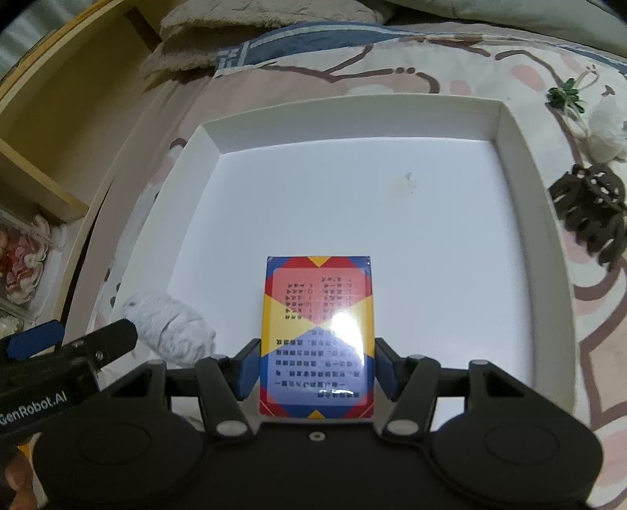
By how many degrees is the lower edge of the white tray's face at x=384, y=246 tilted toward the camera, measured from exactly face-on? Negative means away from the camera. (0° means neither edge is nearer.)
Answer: 29
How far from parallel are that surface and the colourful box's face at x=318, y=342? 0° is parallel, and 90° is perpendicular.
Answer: 11 deg
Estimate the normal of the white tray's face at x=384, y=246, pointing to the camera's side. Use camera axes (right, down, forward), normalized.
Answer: [-0.27, -0.45, -0.85]
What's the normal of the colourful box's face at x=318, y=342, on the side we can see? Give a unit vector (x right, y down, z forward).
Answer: [-0.08, -0.43, -0.90]
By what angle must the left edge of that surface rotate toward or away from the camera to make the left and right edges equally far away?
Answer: Turn it 4 deg toward the camera
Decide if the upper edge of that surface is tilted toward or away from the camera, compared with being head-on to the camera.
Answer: Away
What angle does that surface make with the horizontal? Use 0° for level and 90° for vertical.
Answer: 11 deg
